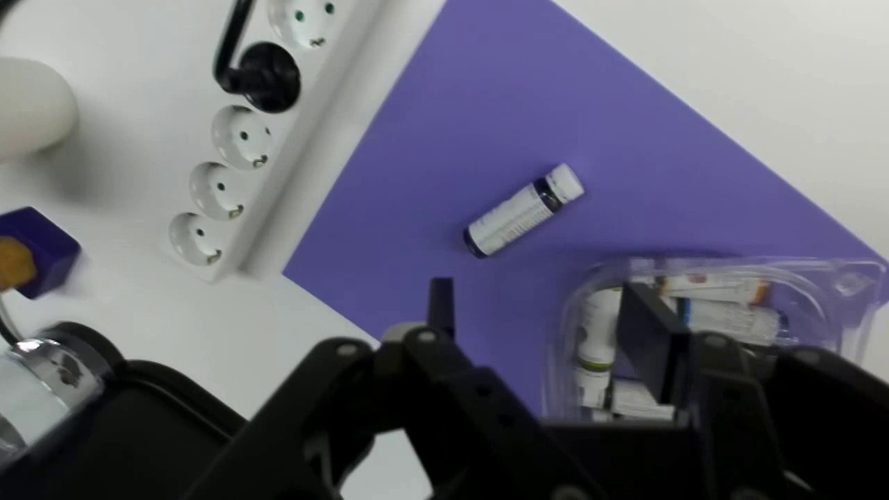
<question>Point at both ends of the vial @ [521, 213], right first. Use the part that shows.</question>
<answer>[576, 175] and [468, 249]</answer>
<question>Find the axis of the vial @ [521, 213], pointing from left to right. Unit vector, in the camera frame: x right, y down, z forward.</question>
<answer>[0.76, -0.54, -0.36]</answer>
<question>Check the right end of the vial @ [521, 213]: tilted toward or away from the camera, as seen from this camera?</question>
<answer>Toward.</answer>
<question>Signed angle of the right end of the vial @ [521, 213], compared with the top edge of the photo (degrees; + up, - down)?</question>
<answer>35</answer>
